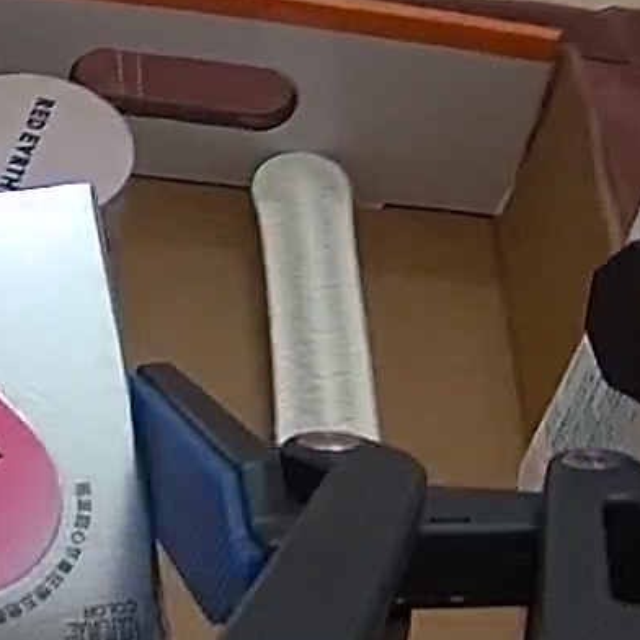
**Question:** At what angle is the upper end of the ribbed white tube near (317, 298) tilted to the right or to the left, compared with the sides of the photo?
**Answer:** 7 degrees left

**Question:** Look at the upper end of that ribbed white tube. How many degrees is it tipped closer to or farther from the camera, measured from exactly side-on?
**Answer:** 35 degrees farther

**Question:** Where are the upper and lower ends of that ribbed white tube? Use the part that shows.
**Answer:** (295, 150) and (334, 446)

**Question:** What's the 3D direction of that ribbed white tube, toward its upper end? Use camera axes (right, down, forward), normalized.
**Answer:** (-0.12, -0.82, 0.55)

